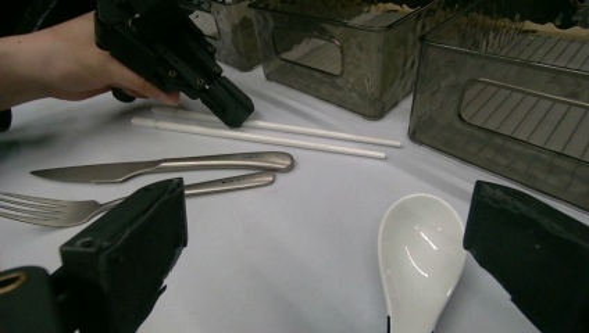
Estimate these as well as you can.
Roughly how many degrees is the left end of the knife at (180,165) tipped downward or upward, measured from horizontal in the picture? down by 5°
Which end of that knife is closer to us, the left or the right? right
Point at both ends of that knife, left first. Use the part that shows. (31,178) and (293,156)
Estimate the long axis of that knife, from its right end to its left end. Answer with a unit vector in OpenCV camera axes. [-0.99, 0.08, 0.12]
